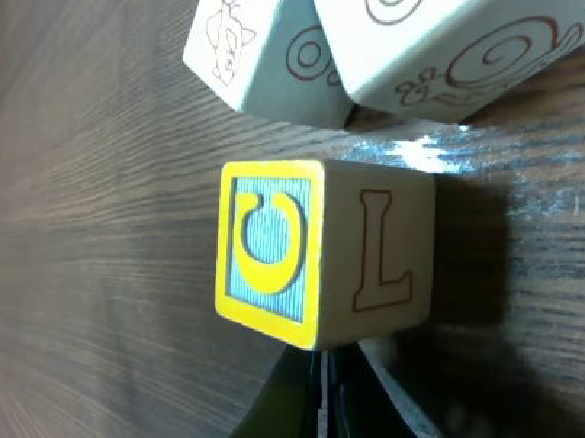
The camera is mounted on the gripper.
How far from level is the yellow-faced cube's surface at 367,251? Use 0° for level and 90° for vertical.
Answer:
89 degrees
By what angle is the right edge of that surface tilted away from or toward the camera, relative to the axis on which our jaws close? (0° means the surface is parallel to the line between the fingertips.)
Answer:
43 degrees away
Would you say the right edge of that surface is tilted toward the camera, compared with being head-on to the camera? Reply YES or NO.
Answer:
NO
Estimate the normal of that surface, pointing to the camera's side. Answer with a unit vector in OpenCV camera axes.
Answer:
[0.63, 0.06, -0.77]
